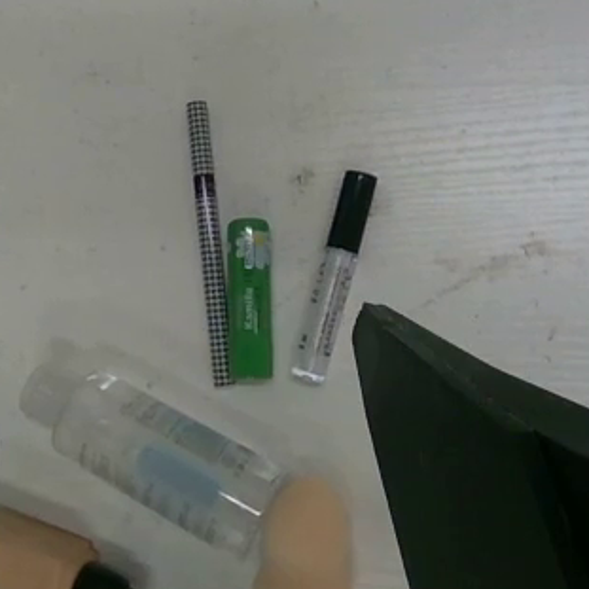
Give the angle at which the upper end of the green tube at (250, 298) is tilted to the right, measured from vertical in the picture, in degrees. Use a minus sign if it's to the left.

-1

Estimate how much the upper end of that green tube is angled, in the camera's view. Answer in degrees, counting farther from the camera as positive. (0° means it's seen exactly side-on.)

0

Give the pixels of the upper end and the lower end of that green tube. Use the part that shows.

(249, 218) and (251, 379)

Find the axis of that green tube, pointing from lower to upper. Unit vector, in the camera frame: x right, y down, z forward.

[-0.01, -1.00, 0.00]

